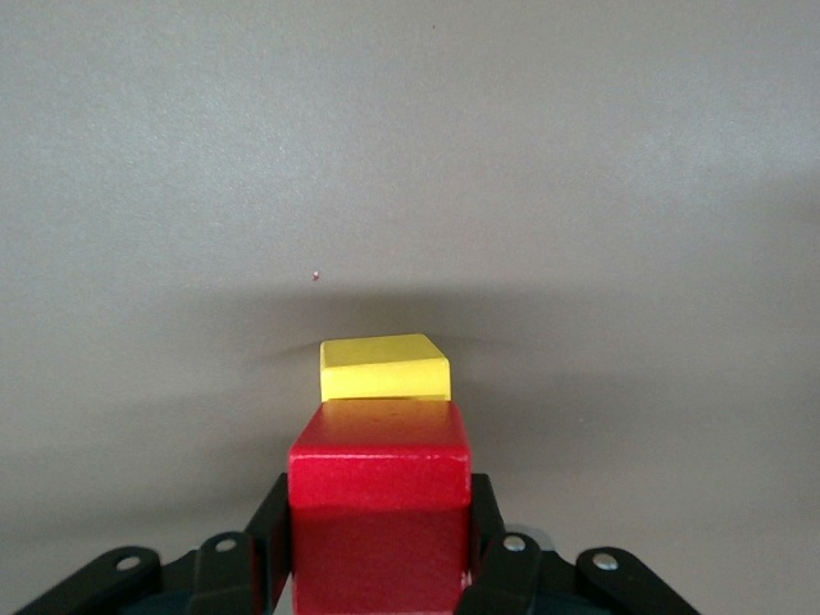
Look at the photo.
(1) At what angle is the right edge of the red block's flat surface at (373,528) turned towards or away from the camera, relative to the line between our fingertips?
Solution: 1 degree away from the camera
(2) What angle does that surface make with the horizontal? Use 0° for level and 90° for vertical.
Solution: 13 degrees
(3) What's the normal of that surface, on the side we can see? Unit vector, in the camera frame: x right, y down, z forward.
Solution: [0.01, 0.03, -1.00]
